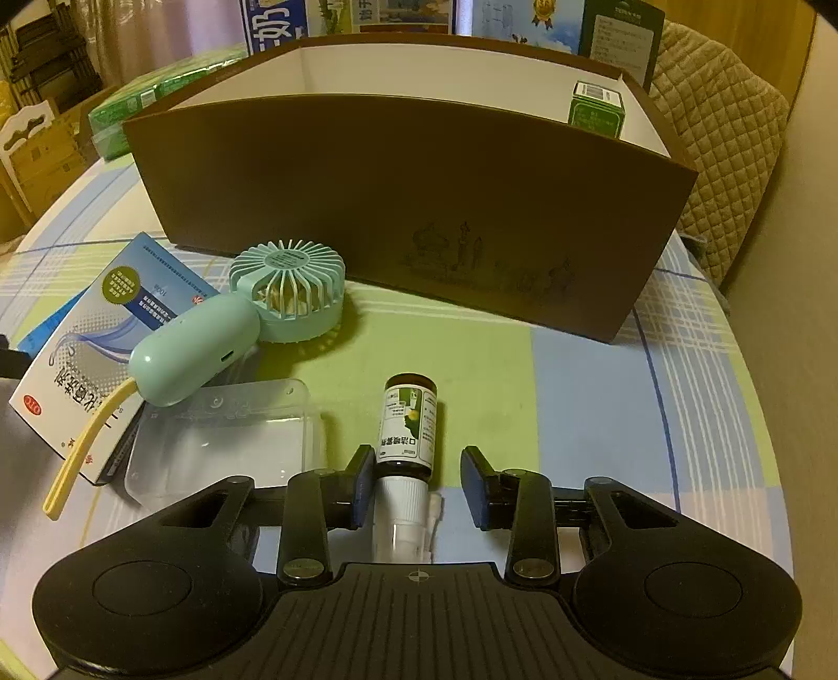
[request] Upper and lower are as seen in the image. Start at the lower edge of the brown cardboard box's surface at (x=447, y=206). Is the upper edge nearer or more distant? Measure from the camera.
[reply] nearer
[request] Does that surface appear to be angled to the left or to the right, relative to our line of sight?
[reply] left
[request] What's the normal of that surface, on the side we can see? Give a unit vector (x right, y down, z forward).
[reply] [-0.31, 0.75, -0.58]
